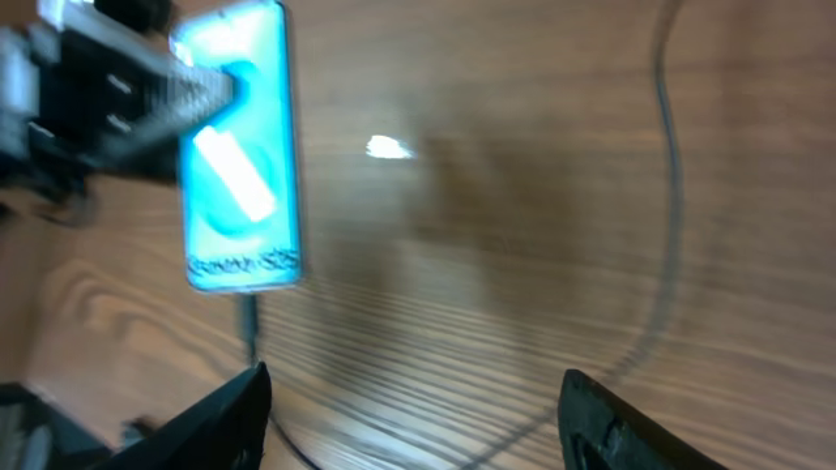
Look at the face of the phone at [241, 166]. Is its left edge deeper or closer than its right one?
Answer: Deeper
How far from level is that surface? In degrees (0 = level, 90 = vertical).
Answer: 13 degrees
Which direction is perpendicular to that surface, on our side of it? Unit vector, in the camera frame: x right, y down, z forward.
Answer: (-0.34, 0.01, -0.94)
